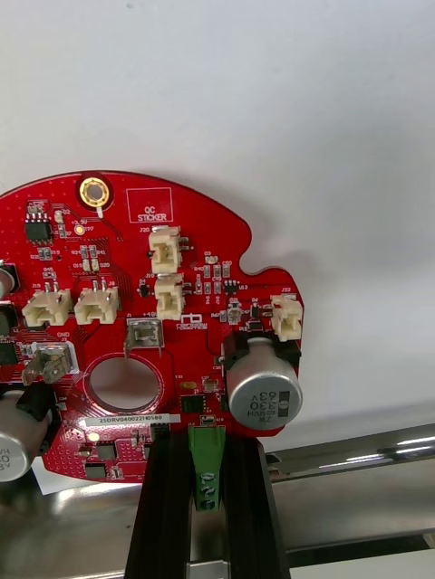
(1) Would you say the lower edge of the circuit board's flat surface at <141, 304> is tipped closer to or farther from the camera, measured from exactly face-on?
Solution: farther
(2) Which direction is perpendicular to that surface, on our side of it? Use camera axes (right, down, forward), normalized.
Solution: (0.07, 0.39, -0.92)
